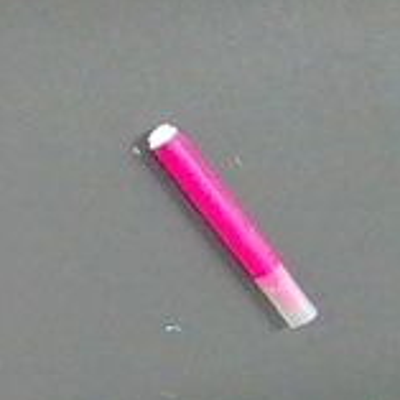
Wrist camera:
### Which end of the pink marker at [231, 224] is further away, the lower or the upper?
Lower

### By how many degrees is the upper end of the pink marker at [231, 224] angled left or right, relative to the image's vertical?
Left by 38°

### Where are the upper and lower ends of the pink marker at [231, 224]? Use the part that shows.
[156, 128] and [308, 322]

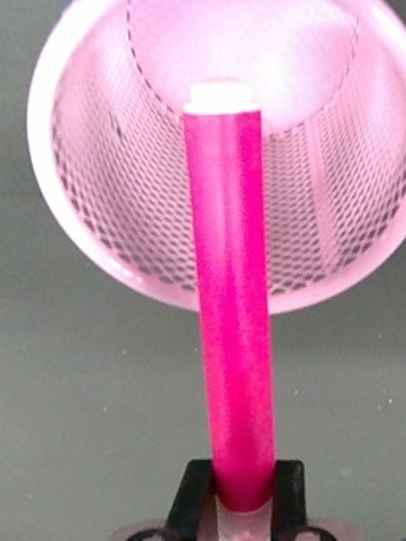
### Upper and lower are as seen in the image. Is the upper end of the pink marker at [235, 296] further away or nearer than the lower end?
Nearer

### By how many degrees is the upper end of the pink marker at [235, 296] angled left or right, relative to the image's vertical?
Left by 3°

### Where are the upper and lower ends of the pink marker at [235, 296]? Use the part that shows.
[223, 81] and [247, 511]

